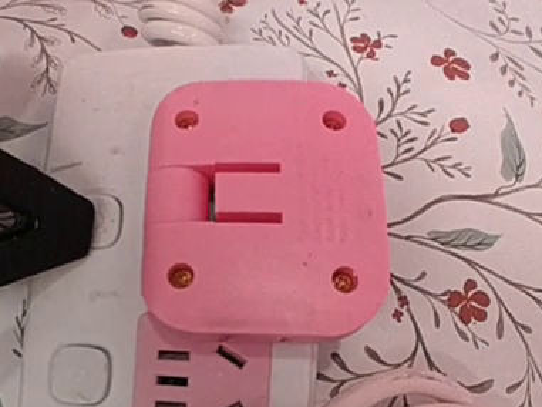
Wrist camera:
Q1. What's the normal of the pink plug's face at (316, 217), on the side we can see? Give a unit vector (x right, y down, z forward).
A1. [0.03, -0.39, -0.92]

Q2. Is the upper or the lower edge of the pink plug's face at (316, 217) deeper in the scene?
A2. Upper

